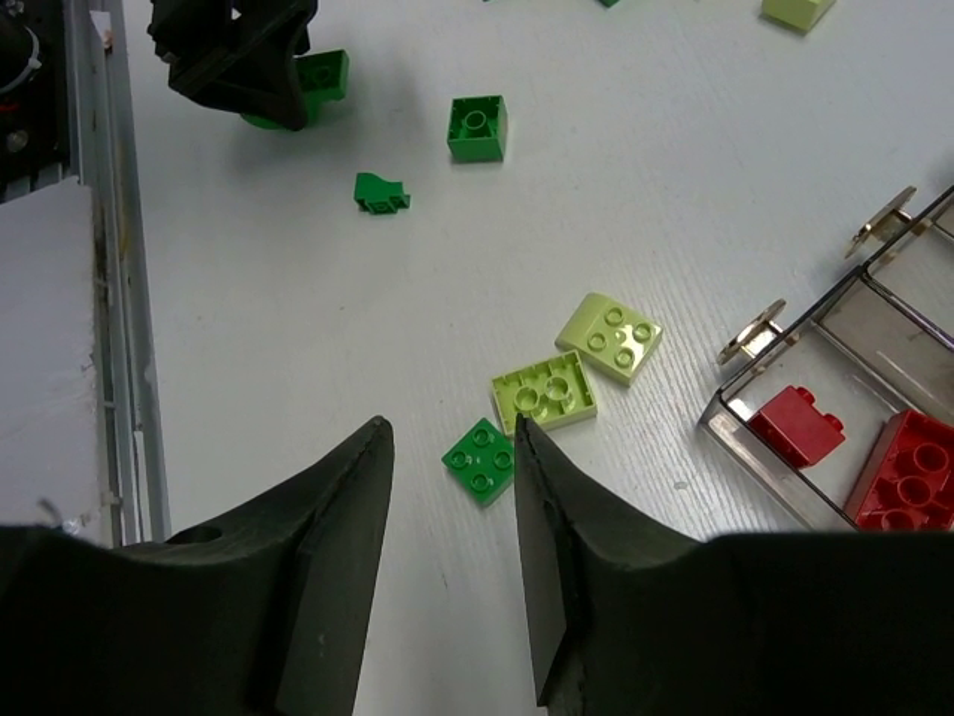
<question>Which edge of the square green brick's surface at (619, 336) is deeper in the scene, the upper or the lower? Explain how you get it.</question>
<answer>Normal (right, down, forward): [-0.23, -0.29, -0.93]
Result: the upper edge</answer>
